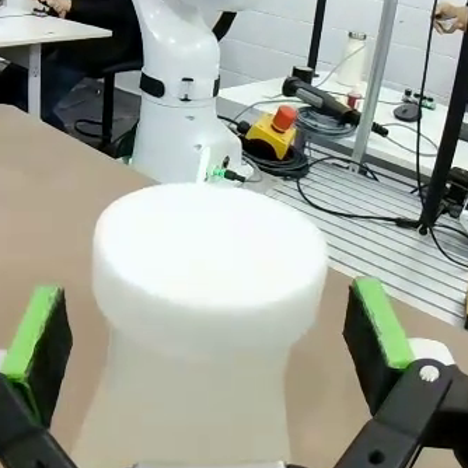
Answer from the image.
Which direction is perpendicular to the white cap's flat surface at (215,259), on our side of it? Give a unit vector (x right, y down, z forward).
(0.11, -0.86, -0.51)
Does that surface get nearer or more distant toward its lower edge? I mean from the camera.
nearer
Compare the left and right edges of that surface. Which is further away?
right
